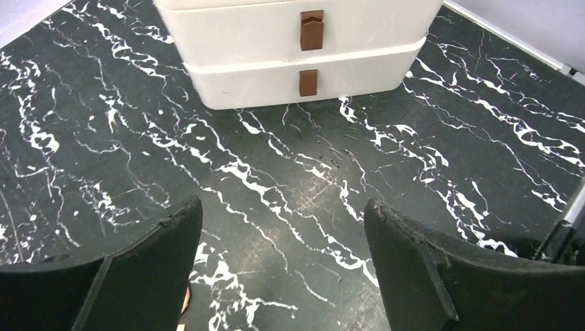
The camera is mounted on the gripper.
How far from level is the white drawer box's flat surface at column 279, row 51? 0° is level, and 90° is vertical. 89°
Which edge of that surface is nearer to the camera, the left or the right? left
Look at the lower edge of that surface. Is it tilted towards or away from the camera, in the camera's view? away
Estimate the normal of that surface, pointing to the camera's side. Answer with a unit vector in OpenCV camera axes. x=0.15, y=0.92, z=-0.36
